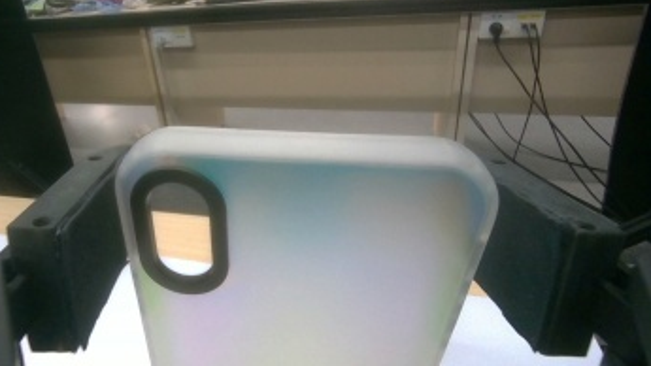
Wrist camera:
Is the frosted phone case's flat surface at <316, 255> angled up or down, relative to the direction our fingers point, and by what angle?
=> 6 degrees down
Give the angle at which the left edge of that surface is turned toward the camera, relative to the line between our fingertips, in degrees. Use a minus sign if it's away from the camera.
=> -5
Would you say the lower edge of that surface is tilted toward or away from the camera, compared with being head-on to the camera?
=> away from the camera
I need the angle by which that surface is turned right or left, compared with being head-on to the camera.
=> 4 degrees right
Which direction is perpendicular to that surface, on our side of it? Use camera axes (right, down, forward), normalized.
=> x=0.08, y=0.49, z=-0.87
